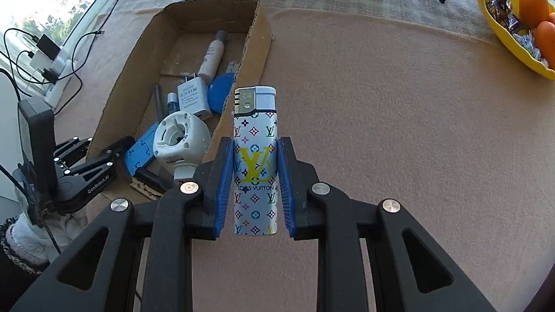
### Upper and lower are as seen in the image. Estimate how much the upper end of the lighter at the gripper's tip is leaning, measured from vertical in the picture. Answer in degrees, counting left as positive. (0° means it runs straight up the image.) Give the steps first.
Ends: upper x=256, y=86; lower x=254, y=235
Result: -1

